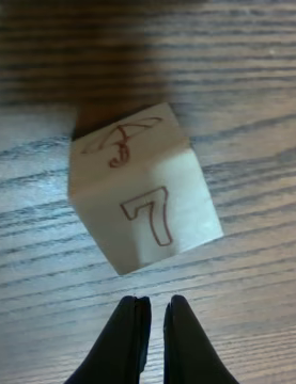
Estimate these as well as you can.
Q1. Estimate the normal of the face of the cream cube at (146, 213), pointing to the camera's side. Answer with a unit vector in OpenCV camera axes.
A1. [0.14, 0.45, -0.88]

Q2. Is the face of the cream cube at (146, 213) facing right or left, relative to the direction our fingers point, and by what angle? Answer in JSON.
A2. {"direction": "right", "degrees": 8}

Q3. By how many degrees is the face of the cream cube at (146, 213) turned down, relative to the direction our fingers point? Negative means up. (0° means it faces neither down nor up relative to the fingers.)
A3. 1

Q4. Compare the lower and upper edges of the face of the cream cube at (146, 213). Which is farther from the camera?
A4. Lower.

